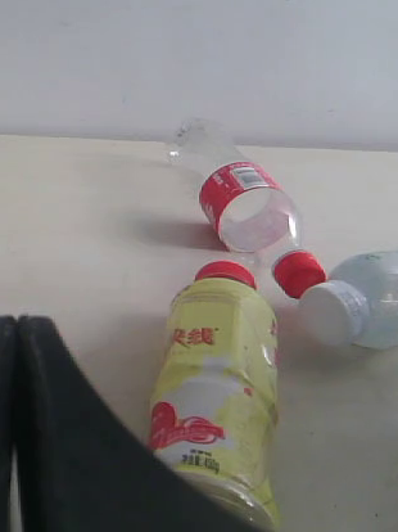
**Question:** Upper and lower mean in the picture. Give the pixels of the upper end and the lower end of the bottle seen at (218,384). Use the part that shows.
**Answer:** (222,261) and (213,521)

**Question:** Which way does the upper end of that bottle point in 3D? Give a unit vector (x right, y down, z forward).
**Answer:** (0.06, -0.55, 0.84)

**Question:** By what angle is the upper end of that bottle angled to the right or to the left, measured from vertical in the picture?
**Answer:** right by 2 degrees

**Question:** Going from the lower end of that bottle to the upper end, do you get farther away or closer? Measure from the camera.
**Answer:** farther away

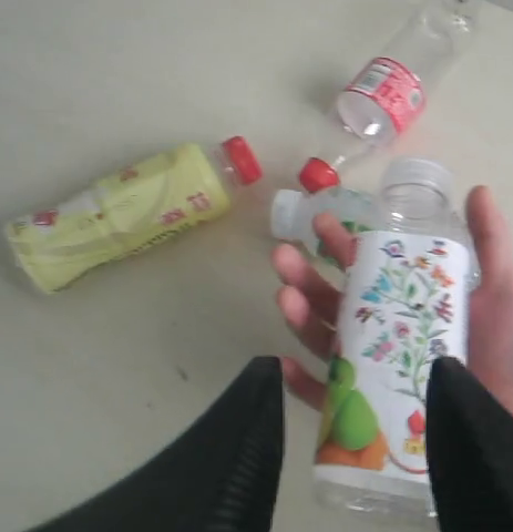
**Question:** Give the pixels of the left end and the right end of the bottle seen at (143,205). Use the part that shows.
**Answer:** (18,265) and (253,153)

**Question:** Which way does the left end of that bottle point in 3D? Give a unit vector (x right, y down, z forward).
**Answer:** (-0.88, 0.47, -0.03)

